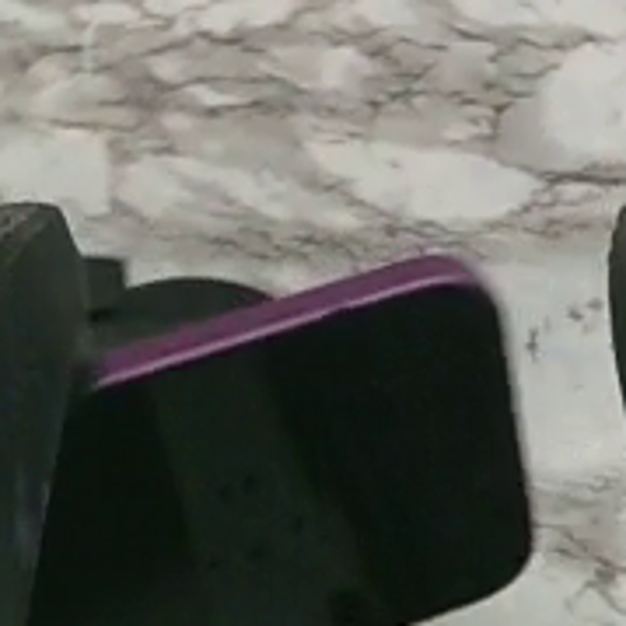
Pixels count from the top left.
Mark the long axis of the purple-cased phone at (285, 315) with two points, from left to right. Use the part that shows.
(89, 377) and (475, 255)
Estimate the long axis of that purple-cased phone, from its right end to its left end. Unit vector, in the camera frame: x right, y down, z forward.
x=-0.95, y=0.29, z=-0.09
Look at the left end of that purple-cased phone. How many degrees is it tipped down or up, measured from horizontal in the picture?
Down by 17 degrees.
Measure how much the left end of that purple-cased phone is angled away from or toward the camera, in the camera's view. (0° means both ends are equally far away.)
Toward by 4 degrees.
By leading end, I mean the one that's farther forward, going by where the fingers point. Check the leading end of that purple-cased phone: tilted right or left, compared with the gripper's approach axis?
Right.
